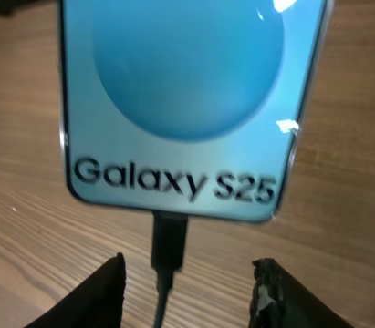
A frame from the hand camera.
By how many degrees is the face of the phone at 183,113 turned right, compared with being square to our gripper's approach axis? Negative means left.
-2
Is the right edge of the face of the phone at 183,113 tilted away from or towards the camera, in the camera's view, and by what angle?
4 degrees towards
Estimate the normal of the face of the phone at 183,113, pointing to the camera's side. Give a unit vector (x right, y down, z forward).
(-0.06, 0.27, -0.96)
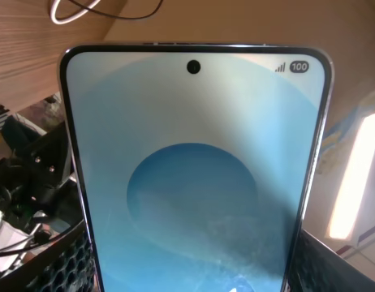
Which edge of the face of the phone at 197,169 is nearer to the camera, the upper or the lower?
upper
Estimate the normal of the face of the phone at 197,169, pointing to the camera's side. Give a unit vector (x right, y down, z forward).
(-0.03, 0.36, -0.93)
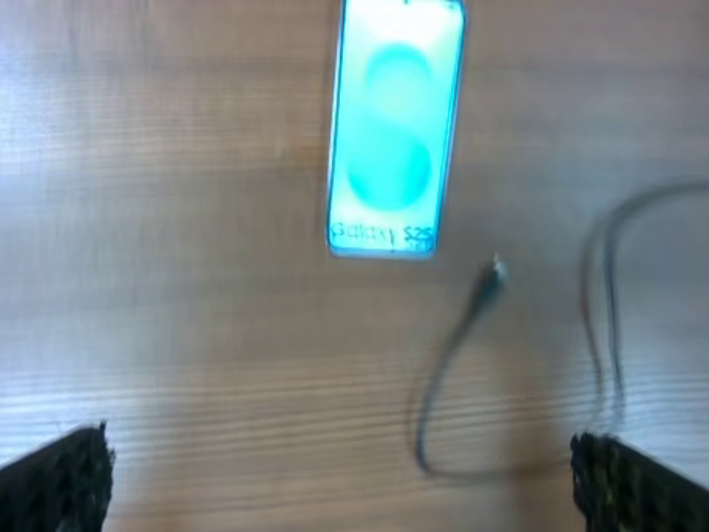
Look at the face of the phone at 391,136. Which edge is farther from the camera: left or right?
right
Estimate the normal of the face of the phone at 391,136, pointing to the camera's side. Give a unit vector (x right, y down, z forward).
(0.16, 0.25, -0.95)
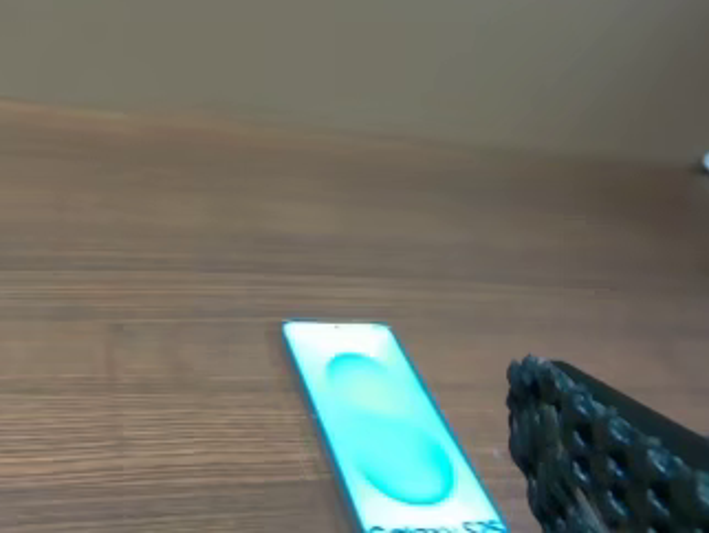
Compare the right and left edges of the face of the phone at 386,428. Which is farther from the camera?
right
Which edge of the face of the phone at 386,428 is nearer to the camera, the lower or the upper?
lower
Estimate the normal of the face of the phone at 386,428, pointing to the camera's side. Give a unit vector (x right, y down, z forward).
(0.28, -0.80, -0.53)
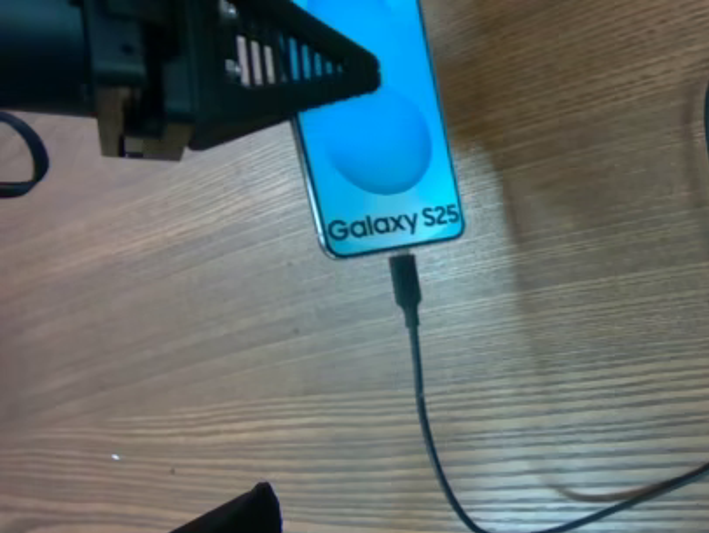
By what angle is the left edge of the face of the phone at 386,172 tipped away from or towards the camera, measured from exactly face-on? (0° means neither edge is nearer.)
0 degrees
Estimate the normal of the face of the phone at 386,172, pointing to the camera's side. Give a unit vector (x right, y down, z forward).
(-0.06, 0.01, -1.00)
